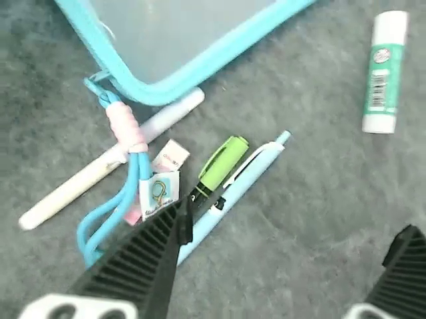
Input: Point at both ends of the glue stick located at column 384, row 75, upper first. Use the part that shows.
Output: column 391, row 11 and column 377, row 133
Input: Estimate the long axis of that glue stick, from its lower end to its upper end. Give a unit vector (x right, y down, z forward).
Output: [0.10, -0.99, -0.05]
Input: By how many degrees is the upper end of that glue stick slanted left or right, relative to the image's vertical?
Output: right by 7 deg
